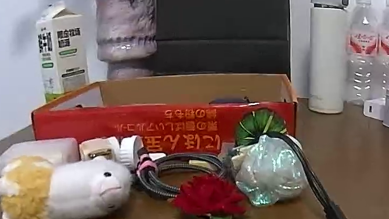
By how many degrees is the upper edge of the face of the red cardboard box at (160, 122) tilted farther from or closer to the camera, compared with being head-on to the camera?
closer by 16°

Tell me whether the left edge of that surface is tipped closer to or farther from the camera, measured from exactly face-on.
farther

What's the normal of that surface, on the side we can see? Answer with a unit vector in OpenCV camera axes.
x=-0.18, y=0.24, z=-0.95

